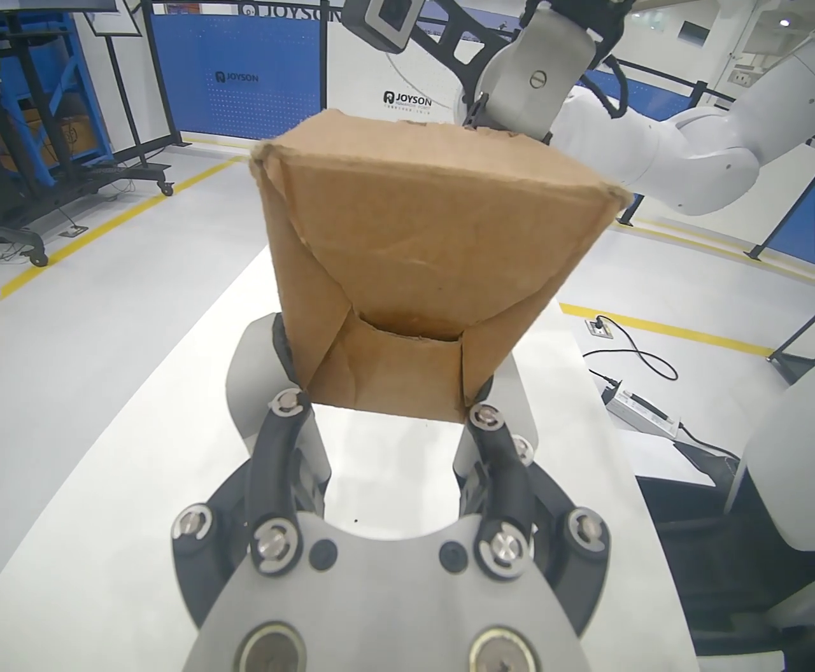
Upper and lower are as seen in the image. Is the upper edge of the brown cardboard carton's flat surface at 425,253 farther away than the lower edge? No
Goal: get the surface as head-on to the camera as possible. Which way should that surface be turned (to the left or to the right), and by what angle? 0 degrees
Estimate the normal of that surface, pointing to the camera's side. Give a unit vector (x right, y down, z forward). x=-0.05, y=0.68, z=-0.74
